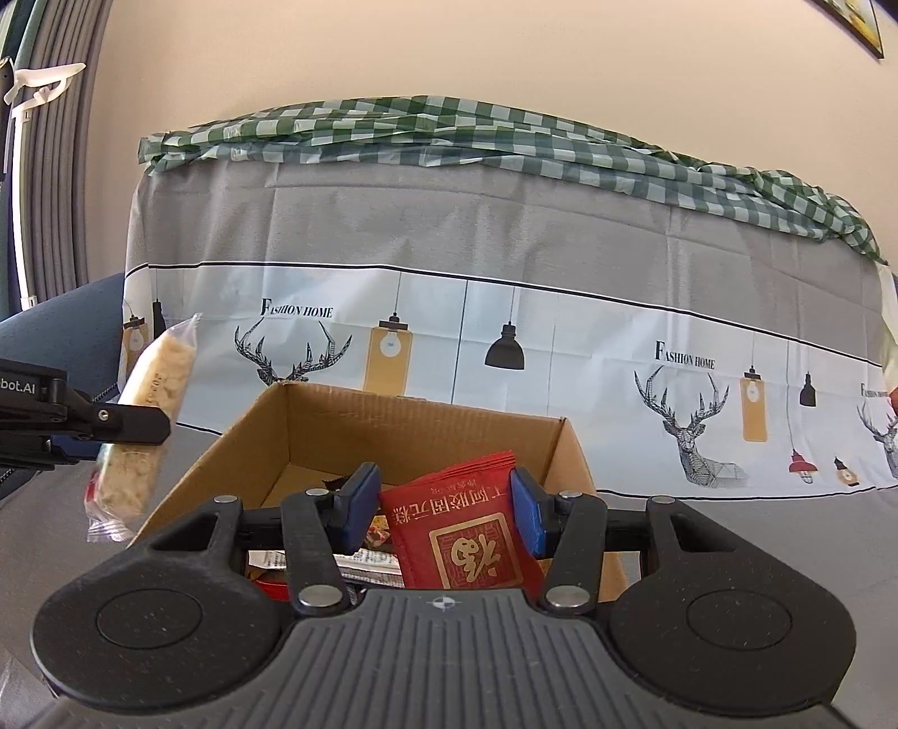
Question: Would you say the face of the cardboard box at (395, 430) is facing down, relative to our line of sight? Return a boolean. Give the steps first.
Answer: Normal (right, down, forward): x=-0.08, y=0.39, z=-0.92
Result: True

